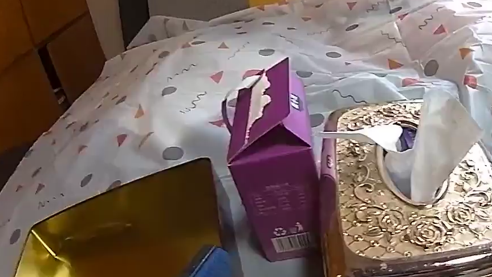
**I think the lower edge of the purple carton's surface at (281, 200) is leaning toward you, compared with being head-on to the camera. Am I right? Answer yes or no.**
no

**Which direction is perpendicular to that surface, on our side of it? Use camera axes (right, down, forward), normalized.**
[-0.02, 0.57, -0.82]

